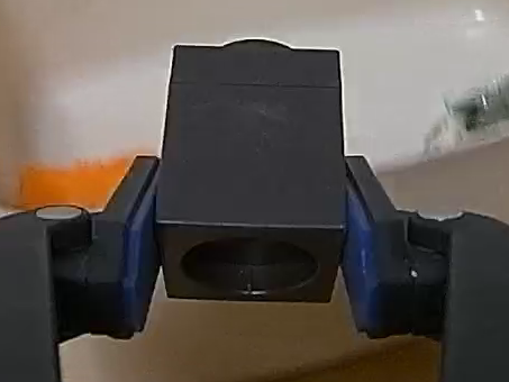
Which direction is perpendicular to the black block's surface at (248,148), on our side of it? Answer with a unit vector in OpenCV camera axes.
(0.00, -0.53, -0.85)
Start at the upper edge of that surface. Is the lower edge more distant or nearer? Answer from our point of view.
nearer
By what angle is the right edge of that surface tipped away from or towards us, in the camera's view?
0 deg
